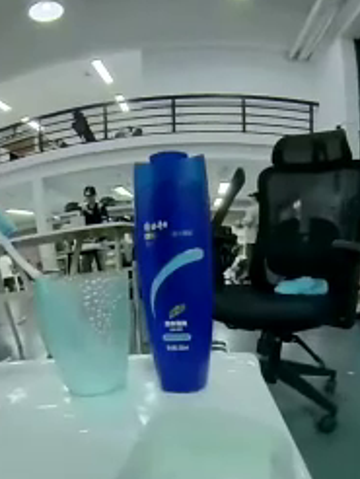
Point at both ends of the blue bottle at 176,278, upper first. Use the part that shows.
166,152 and 185,392
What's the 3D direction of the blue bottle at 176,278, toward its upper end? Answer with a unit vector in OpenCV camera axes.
[-0.07, -1.00, 0.06]
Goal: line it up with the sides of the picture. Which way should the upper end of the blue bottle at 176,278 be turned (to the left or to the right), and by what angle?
Turn it 5° to the right.
